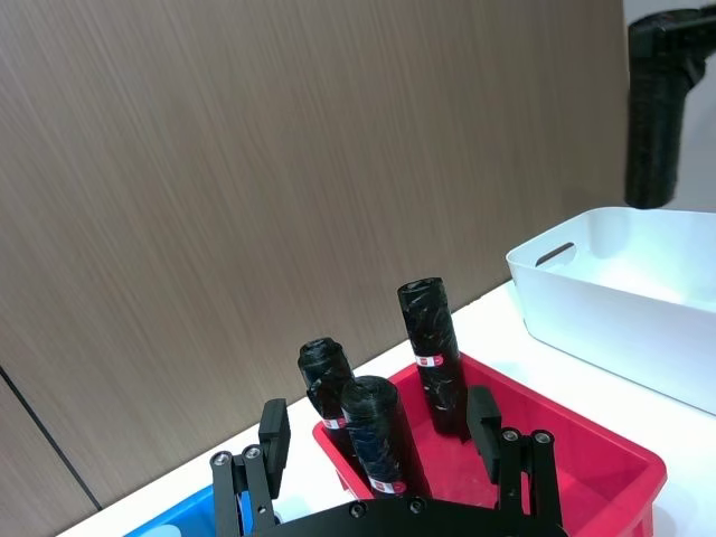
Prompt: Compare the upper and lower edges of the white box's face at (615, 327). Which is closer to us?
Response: Upper

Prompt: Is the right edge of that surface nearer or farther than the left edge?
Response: Nearer

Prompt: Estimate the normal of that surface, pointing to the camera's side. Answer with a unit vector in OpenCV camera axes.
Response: [-0.83, 0.47, -0.29]

